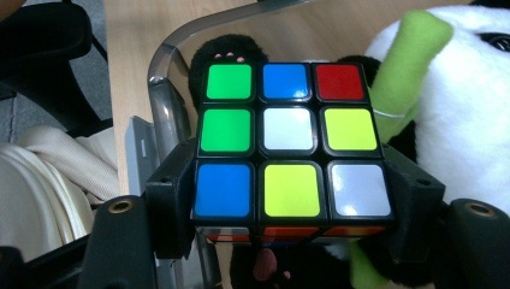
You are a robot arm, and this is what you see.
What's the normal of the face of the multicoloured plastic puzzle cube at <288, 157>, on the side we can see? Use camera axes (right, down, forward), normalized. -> x=-0.04, y=-0.41, z=-0.91
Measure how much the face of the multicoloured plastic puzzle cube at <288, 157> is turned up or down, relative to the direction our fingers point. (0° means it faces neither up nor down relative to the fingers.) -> 42° up
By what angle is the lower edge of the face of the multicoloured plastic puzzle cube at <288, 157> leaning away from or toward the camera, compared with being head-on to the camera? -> 21° toward
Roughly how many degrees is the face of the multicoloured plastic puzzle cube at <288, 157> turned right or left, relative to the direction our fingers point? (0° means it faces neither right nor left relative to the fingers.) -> 4° left
